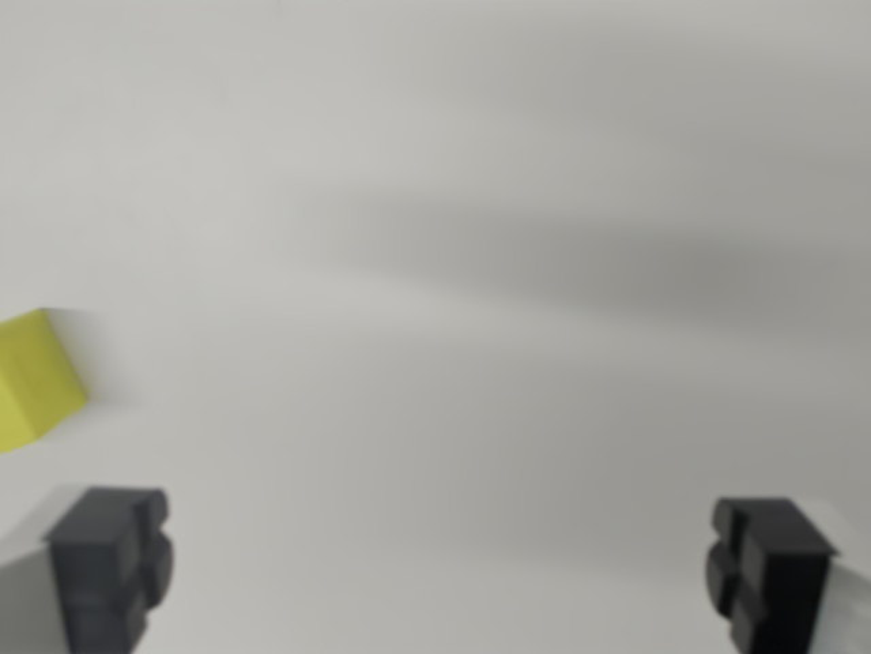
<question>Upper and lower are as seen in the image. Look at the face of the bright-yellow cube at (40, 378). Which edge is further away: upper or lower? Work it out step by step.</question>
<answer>Normal (right, down, forward): [0.93, -0.35, -0.09]
Result: Upper</answer>
